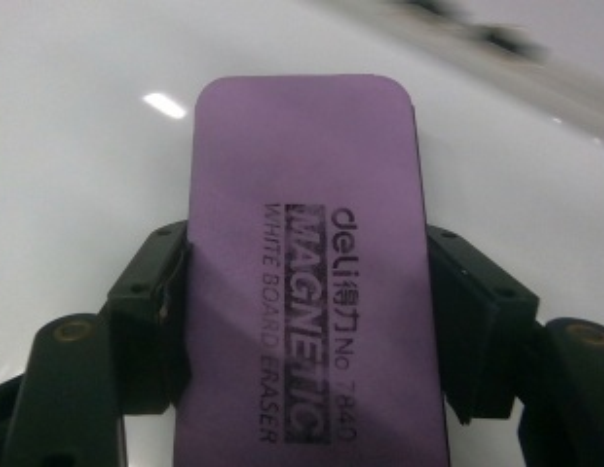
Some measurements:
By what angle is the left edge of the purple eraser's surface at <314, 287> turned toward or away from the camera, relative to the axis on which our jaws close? 4 degrees away.
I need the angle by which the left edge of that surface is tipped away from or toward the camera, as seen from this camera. 4 degrees toward.
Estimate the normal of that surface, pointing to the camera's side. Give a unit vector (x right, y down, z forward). [0.04, -0.26, -0.97]
